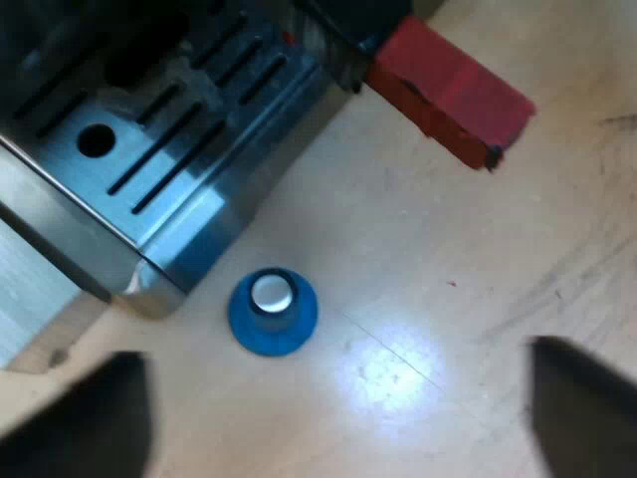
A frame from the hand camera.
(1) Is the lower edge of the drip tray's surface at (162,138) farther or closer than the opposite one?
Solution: Closer.
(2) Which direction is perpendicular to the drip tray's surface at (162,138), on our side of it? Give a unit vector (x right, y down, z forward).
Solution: [0.07, -0.25, -0.97]
